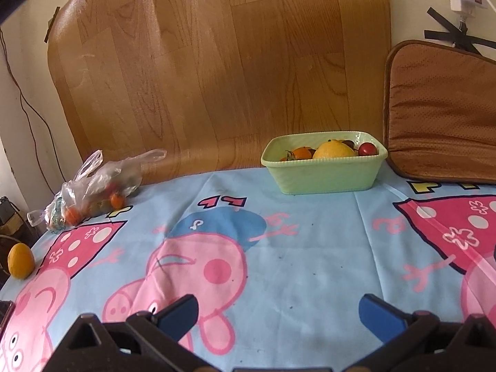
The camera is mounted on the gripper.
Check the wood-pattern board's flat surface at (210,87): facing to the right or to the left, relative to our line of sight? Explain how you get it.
Normal (right, down, forward): x=-0.20, y=0.52, z=-0.83
Result: Left
